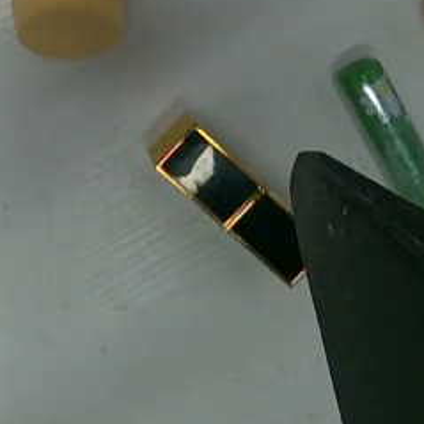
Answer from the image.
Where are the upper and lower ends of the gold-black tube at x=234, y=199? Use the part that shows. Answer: x=167, y=129 and x=305, y=273
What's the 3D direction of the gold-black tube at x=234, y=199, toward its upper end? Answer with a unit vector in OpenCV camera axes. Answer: x=-0.65, y=-0.67, z=-0.35
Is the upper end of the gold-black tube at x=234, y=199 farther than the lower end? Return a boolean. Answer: False
